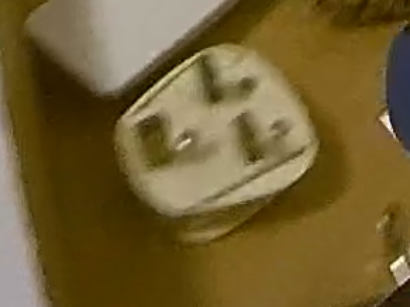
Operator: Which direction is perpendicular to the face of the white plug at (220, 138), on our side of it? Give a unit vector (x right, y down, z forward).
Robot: [0.02, -0.38, -0.93]
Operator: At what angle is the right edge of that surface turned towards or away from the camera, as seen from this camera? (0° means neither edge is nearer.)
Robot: 2 degrees away from the camera
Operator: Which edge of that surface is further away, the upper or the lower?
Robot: the upper edge
